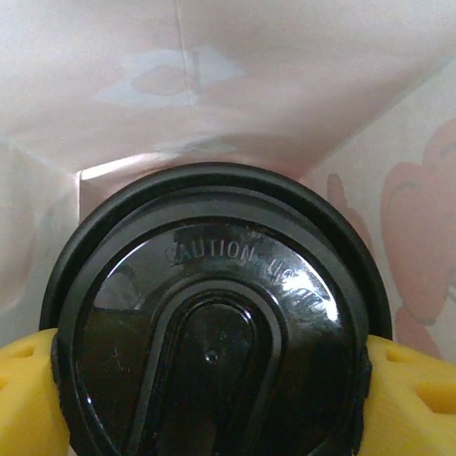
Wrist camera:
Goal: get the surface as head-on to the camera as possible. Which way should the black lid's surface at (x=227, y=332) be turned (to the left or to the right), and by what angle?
Turn it 2° to the left
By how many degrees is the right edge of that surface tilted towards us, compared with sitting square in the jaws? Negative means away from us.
1
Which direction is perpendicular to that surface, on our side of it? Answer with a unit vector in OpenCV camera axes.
x=0.03, y=-0.01, z=-1.00
